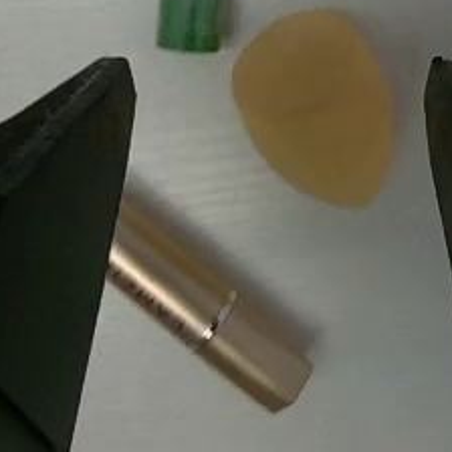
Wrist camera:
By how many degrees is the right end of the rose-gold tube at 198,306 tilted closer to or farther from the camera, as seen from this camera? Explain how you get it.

Ends: right 298,395; left 104,222
Axis, left to right (right, down, forward): x=0.75, y=0.65, z=0.14
Result: farther by 10 deg

